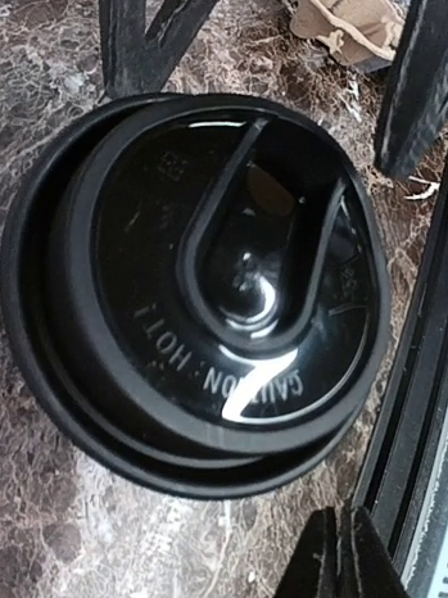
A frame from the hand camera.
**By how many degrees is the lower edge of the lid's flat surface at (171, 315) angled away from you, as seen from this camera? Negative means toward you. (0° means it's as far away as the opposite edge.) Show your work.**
Normal (right, down, forward): (0.47, -0.26, -0.84)
Result: -14

